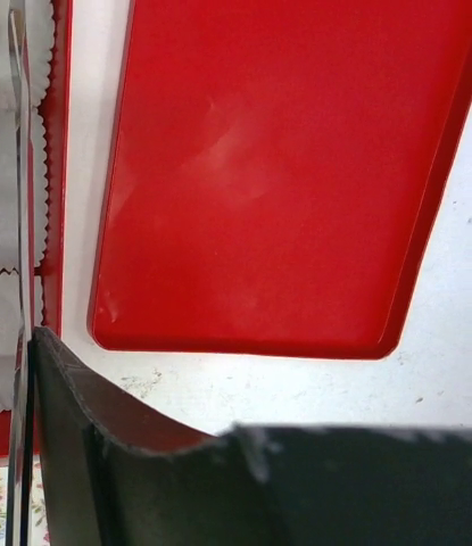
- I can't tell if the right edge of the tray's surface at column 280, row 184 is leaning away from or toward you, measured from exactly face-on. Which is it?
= away
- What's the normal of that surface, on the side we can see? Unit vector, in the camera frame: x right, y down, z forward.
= [0.54, 0.25, -0.80]
